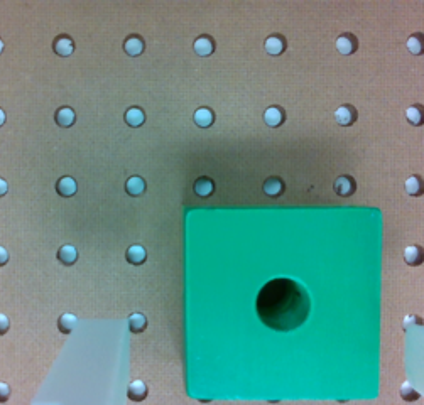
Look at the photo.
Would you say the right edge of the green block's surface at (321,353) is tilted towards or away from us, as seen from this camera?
Away
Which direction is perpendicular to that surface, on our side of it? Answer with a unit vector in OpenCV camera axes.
[0.11, 0.07, -0.99]
